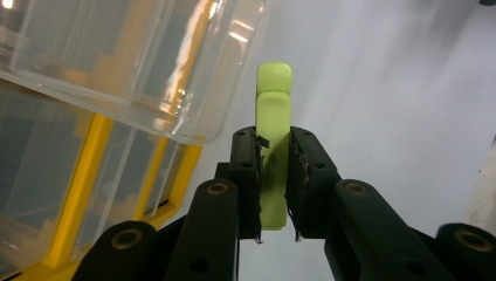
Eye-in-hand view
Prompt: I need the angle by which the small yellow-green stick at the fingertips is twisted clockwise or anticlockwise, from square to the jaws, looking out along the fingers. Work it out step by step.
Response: Ends: lower column 273, row 230; upper column 274, row 62
Axis, upper to lower (right, down, forward): (0.03, 0.95, 0.31)
Fingers: (0.00, -0.30, 0.95)
Result: 2° anticlockwise.

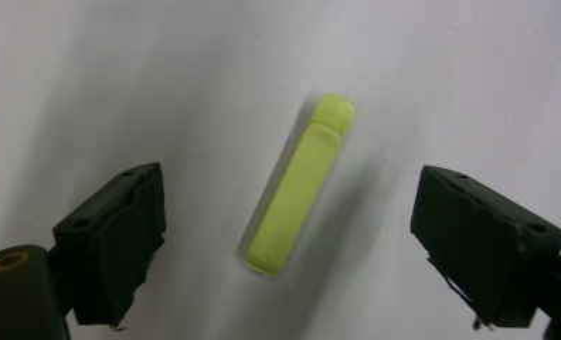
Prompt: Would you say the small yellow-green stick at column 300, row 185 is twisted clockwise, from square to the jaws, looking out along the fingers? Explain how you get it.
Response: Ends: upper column 342, row 98; lower column 257, row 271
Axis, lower to upper (right, down, forward): (0.43, -0.90, -0.04)
Fingers: (-0.06, -0.30, 0.95)
Result: Yes.

